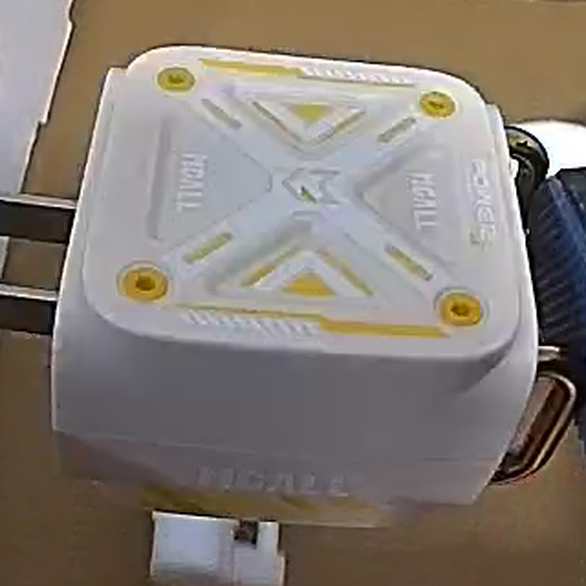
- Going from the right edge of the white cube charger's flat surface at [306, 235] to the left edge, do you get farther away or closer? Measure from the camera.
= closer
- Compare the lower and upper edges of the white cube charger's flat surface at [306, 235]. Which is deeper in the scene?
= the upper edge
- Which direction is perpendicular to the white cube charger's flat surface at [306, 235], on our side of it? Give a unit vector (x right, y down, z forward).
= x=0.12, y=-0.55, z=-0.83
